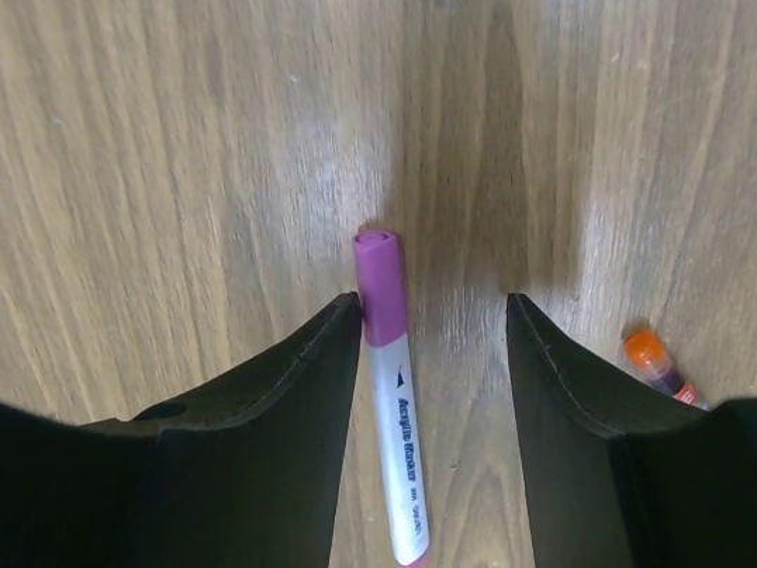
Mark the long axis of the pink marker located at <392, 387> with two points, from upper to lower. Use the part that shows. <375, 230> and <413, 567>
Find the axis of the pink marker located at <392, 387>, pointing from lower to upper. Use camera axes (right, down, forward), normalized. x=-0.11, y=-0.91, z=-0.41
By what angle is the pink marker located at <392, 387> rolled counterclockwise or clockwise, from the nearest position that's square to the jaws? 3° counterclockwise
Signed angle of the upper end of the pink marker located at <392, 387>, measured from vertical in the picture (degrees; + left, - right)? 6
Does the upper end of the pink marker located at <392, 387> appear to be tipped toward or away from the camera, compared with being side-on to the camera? Toward
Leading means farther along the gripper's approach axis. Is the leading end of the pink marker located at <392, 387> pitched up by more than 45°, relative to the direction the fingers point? Yes
